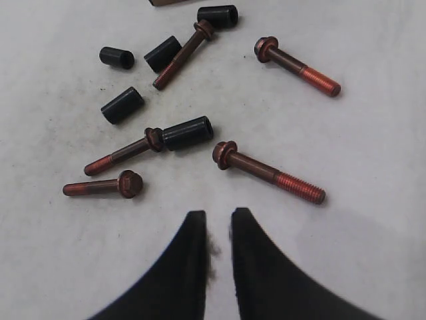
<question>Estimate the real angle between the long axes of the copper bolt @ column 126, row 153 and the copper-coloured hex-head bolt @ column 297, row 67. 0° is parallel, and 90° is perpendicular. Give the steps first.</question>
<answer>Ends: right column 164, row 134; left column 85, row 173
Axis, left to right (right, down, forward): x=0.86, y=-0.38, z=-0.33
Other ends: right column 338, row 94; left column 257, row 42
Other axis, left to right: x=0.58, y=0.62, z=-0.53
Result: 64°</answer>
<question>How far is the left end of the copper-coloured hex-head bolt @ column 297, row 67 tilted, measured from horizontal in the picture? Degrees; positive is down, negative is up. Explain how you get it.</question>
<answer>Ends: left column 257, row 42; right column 338, row 94
Result: -33</answer>
